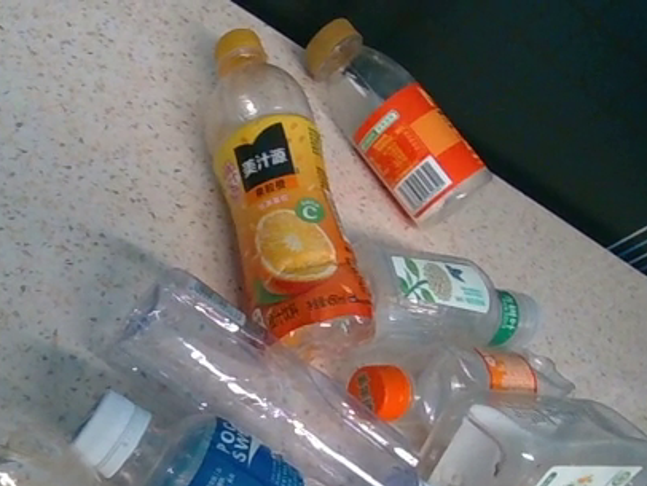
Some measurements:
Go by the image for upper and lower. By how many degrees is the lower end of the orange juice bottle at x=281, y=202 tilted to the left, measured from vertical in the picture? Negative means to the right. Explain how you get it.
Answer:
Ends: lower x=325, y=355; upper x=231, y=31
Result: -16
